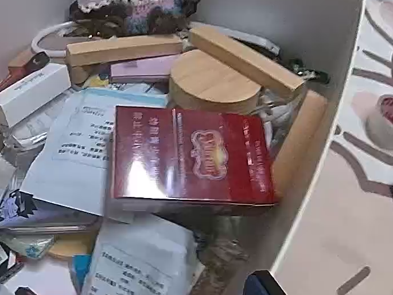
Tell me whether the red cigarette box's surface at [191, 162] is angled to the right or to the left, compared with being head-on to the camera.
right
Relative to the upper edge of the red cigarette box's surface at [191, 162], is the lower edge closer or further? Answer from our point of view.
closer
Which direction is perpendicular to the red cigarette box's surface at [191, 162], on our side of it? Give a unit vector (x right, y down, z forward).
[0.25, -0.44, -0.86]
